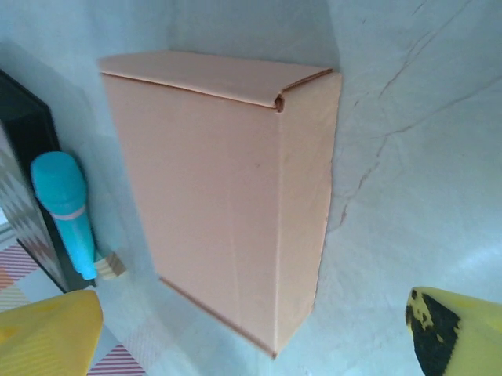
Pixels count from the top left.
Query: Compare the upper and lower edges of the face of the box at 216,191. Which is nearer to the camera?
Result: The upper edge
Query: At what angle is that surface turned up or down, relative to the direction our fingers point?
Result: Down by 7 degrees
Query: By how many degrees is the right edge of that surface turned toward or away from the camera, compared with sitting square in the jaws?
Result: Toward the camera by 36 degrees
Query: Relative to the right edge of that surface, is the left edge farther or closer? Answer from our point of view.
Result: Farther
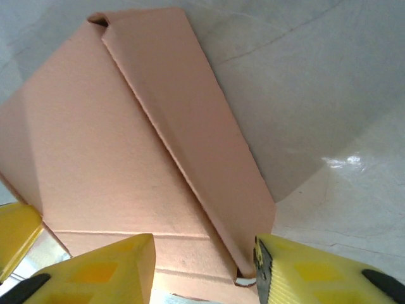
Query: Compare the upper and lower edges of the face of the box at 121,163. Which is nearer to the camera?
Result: The upper edge
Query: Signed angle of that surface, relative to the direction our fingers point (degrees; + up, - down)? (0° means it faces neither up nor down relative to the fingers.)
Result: -9
